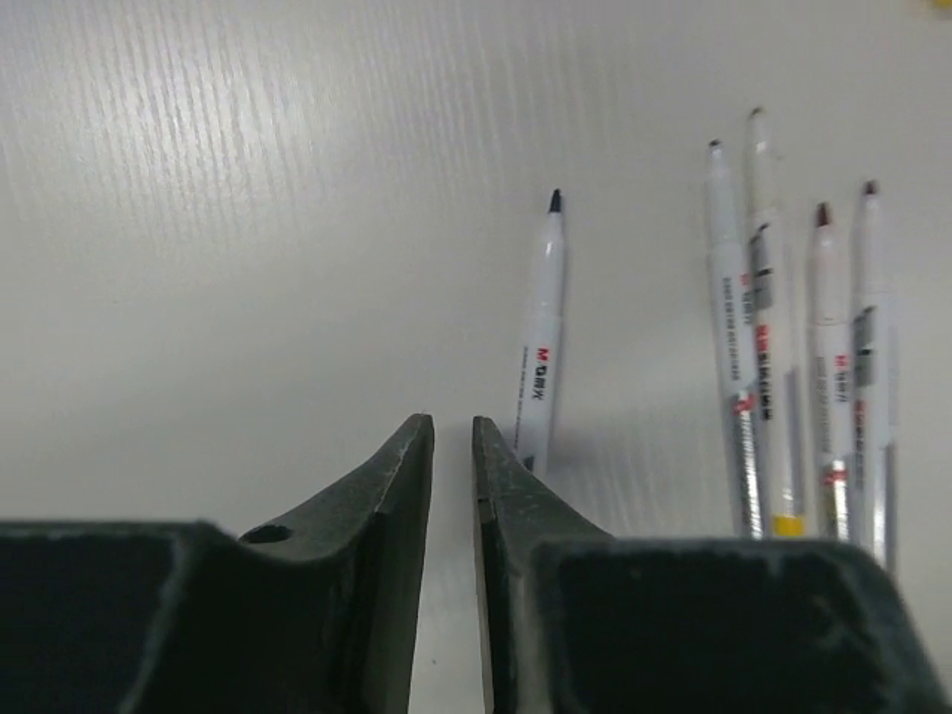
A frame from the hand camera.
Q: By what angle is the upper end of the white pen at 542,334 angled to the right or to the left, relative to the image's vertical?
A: to the right by 5 degrees
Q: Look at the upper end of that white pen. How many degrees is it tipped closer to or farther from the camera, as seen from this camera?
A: closer to the camera by 3 degrees
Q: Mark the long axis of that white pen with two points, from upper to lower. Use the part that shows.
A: 555,189 and 529,475
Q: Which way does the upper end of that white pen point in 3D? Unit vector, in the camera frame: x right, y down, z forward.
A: [0.08, -0.99, -0.10]
